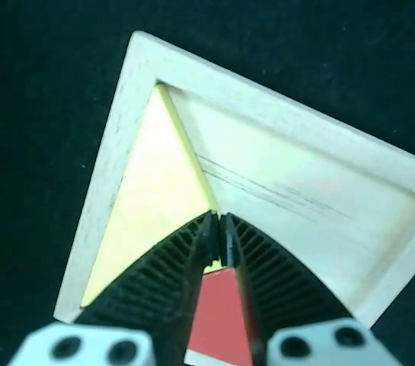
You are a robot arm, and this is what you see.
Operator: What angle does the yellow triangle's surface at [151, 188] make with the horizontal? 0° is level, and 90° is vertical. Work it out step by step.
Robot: Normal (right, down, forward): [-0.08, 0.47, -0.88]
Up: [-0.11, 0.43, -0.90]
Result: 3 deg
